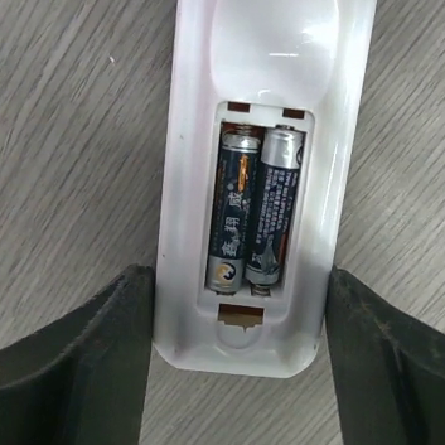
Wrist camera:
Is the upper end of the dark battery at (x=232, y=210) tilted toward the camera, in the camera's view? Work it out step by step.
Ends: upper (x=242, y=128); lower (x=222, y=293)
Axis, lower to upper (right, down, forward): x=0.11, y=-0.96, z=-0.26
Result: Yep
